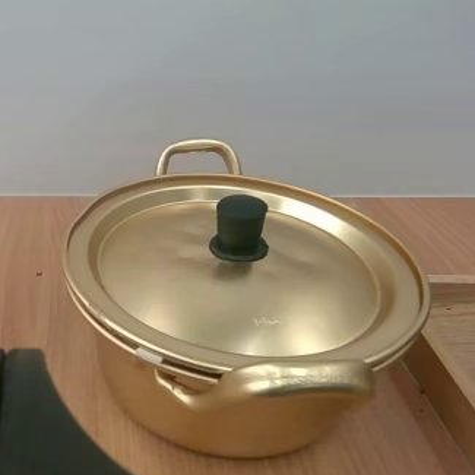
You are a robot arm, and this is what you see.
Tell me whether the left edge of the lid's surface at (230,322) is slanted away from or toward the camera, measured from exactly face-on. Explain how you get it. Normal (right, down, forward): [0.14, -0.85, -0.51]
Result: Toward the camera.
